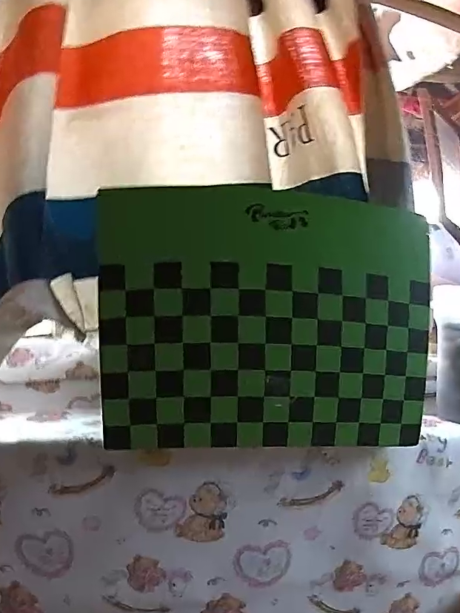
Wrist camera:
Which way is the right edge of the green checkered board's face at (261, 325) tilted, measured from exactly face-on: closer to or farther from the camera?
farther from the camera
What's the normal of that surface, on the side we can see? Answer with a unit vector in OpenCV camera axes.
x=0.15, y=-0.03, z=-0.99
